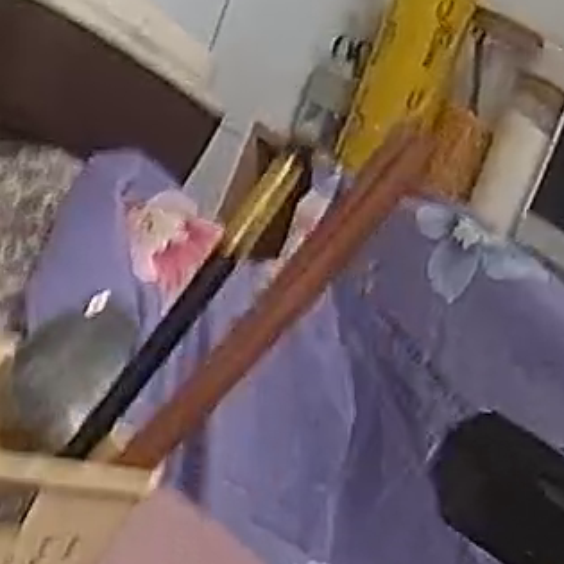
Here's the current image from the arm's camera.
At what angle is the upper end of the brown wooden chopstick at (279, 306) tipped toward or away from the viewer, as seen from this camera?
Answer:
away by 7°
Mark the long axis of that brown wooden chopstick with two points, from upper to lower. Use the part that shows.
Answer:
(423, 131) and (123, 473)
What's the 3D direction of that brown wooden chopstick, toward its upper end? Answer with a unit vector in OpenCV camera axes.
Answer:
[0.68, -0.72, 0.14]
